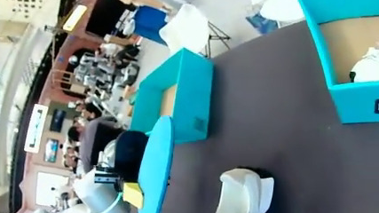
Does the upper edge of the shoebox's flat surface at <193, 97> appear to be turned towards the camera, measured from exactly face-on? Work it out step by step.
Normal (right, down, forward): x=0.63, y=-0.24, z=-0.74
Result: No.
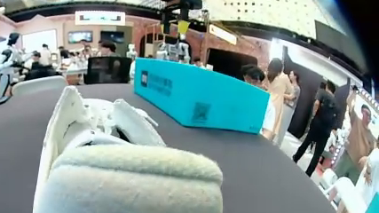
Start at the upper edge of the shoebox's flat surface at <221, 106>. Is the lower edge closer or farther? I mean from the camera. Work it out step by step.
Normal (right, down, forward): x=0.54, y=0.28, z=-0.79
Result: Farther.
